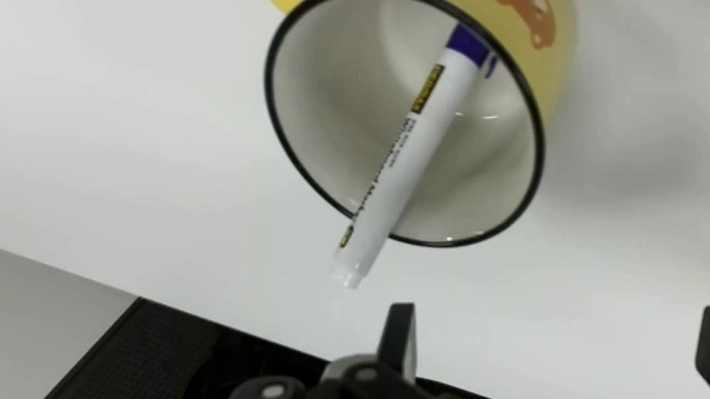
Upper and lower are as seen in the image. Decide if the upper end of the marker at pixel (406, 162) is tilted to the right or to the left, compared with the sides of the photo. Right
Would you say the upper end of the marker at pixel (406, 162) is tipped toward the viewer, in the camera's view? Nope
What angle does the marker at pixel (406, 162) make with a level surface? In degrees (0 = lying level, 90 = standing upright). 56 degrees
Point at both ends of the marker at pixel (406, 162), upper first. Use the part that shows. (474, 33) and (341, 284)
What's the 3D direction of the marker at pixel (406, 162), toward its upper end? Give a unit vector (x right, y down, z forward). (0.47, -0.87, 0.12)
